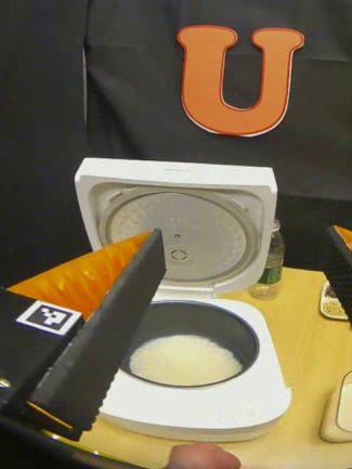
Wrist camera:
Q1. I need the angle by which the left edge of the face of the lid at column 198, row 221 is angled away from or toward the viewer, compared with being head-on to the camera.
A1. 6 deg away

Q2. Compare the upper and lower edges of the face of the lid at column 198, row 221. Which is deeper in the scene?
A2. Lower

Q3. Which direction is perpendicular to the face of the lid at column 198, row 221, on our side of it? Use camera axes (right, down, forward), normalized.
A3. x=-0.13, y=0.67, z=-0.73

